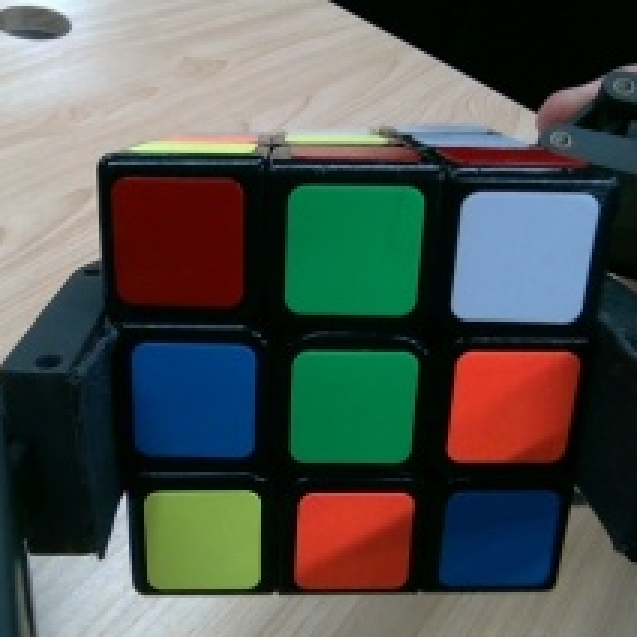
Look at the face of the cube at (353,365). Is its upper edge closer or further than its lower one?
Closer.
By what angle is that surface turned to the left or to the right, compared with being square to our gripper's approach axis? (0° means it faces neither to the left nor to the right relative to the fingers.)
1° left.
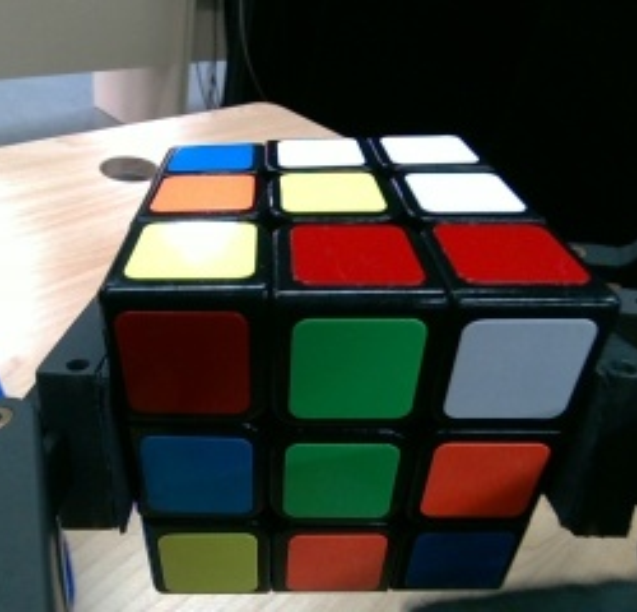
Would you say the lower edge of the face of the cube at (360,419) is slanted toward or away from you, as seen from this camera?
Away.
